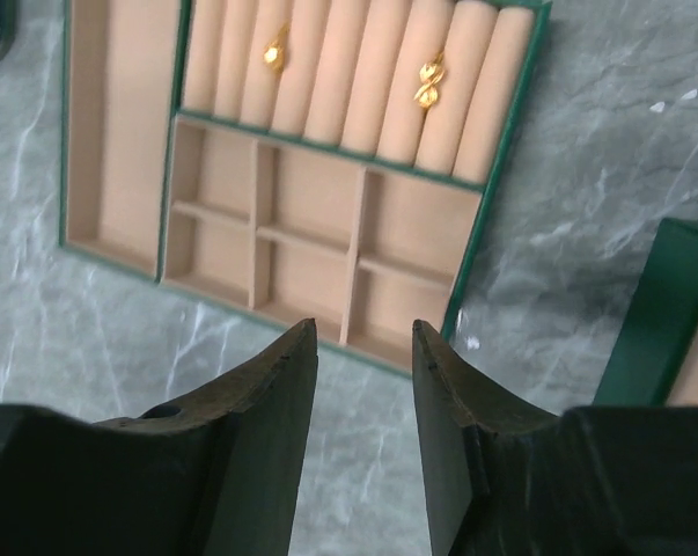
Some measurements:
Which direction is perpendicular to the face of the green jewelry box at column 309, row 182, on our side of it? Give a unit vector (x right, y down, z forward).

x=-0.38, y=0.22, z=-0.90

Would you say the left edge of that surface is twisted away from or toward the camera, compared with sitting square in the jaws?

Away.

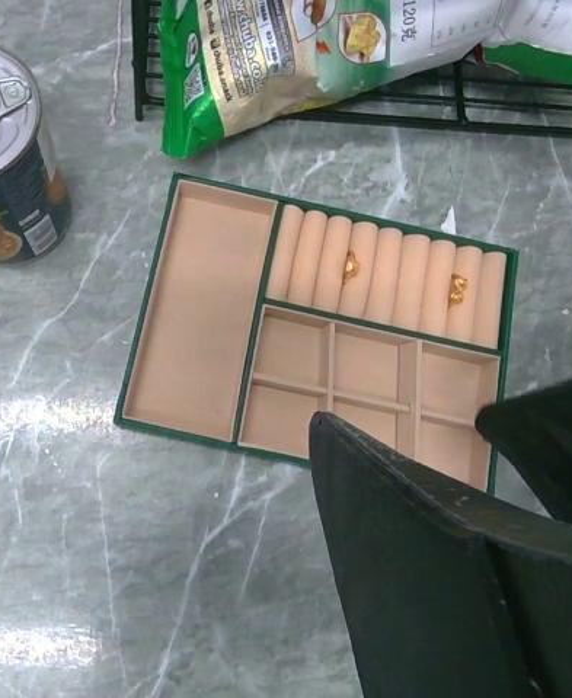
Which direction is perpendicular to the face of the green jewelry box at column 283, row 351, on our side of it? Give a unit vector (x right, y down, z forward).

x=0.20, y=-0.20, z=-0.96

